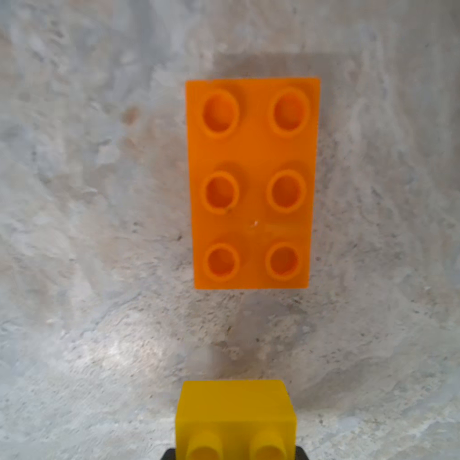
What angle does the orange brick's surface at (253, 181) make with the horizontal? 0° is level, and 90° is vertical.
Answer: 0°
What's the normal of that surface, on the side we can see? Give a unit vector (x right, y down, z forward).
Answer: x=-0.01, y=0.12, z=-0.99
